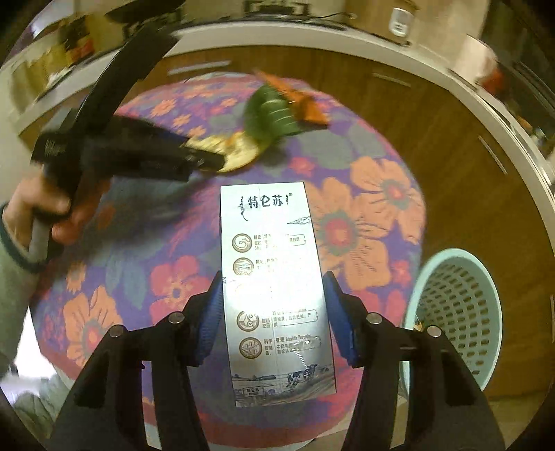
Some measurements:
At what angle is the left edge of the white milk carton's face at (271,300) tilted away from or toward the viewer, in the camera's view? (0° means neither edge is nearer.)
toward the viewer by 2 deg
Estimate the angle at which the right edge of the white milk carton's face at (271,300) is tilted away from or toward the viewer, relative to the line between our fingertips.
away from the viewer by 4 deg
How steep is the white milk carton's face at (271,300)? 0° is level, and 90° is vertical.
5 deg
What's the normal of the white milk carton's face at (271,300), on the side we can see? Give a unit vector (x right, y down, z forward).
[0.07, -0.41, -0.91]
